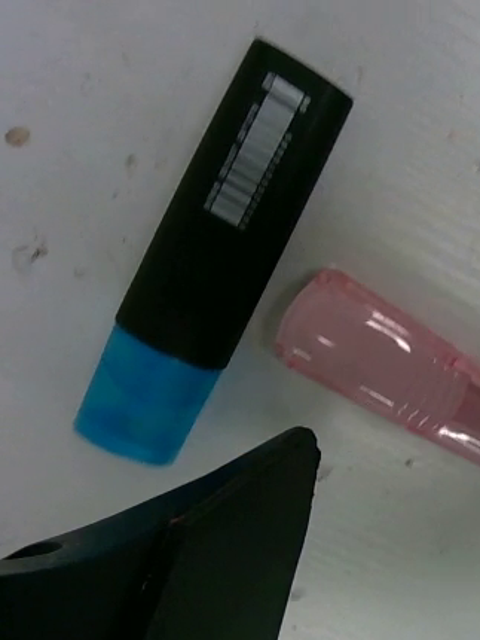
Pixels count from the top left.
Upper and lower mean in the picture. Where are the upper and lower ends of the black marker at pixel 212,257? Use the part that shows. 308,68 and 115,452
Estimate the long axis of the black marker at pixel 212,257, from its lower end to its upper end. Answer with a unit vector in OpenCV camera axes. [0.42, -0.85, -0.32]
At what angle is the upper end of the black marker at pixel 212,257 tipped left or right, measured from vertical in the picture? right by 27 degrees
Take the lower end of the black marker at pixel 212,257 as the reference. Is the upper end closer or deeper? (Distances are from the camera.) closer
